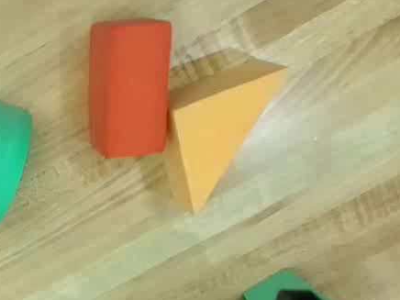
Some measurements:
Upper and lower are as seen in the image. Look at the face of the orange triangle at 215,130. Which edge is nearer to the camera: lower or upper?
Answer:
Upper.
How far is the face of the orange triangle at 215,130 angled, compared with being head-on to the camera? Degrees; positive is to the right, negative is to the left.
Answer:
29
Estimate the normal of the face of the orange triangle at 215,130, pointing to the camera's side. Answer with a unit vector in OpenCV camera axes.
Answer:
x=0.45, y=0.26, z=-0.86
